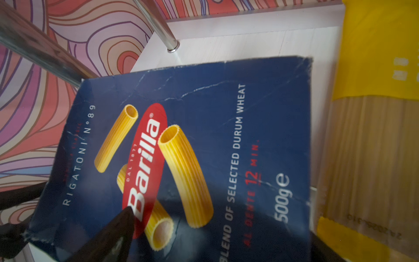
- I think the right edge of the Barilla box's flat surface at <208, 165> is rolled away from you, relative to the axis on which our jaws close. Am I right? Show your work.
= Normal (right, down, forward): [-0.37, -0.29, -0.88]
Line between the fingertips: [1.00, 0.00, 0.07]
Result: no
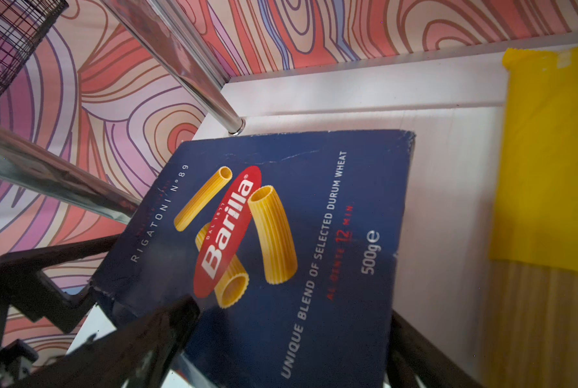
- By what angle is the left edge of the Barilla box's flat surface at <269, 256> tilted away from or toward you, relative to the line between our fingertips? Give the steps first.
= Normal (right, down, forward): [-0.36, -0.53, -0.77]
Line between the fingertips: [0.99, 0.00, 0.10]
Result: away by 26 deg
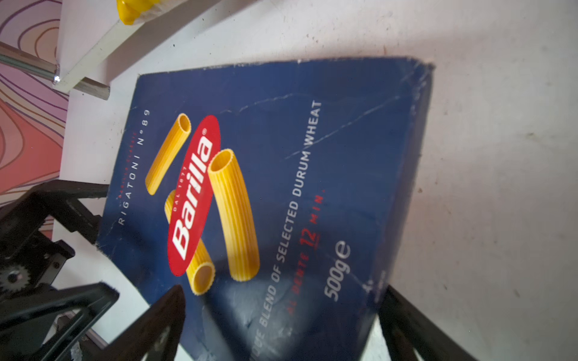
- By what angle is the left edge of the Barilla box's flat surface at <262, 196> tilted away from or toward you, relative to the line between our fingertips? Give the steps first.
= Normal (right, down, forward): [-0.49, -0.11, -0.87]
Line between the fingertips: [1.00, 0.00, 0.07]
Result: away by 33 deg
